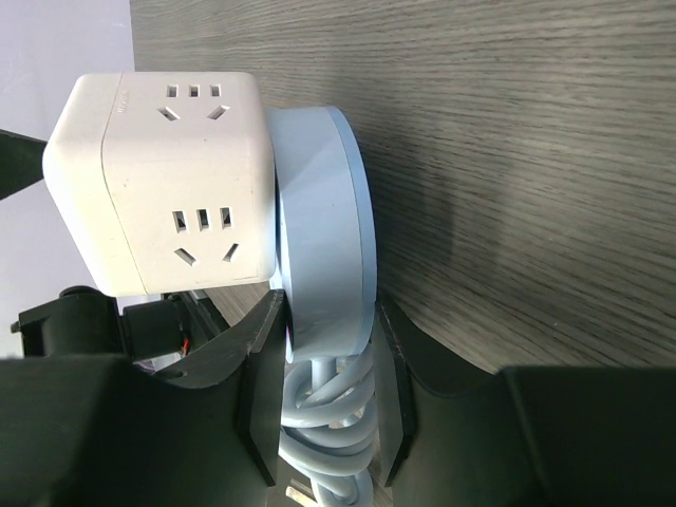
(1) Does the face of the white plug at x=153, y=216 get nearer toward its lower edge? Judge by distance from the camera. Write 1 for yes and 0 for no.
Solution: 0
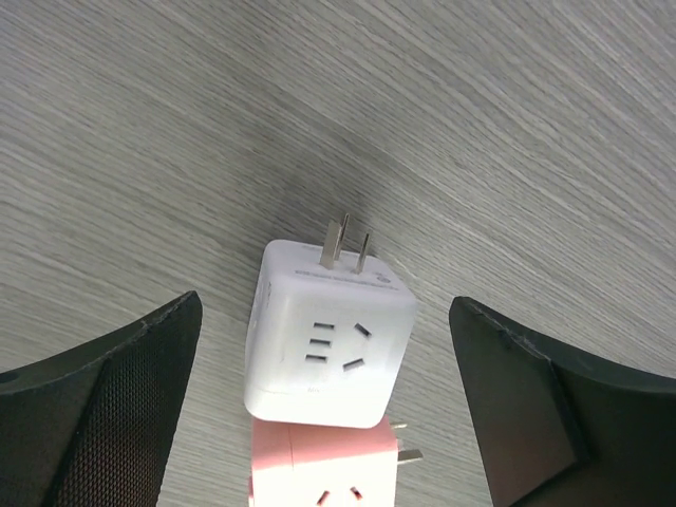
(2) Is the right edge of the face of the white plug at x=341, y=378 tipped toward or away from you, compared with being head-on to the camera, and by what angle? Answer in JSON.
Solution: {"direction": "away", "degrees": 13}
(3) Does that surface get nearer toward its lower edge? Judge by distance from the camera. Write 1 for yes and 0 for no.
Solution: 0
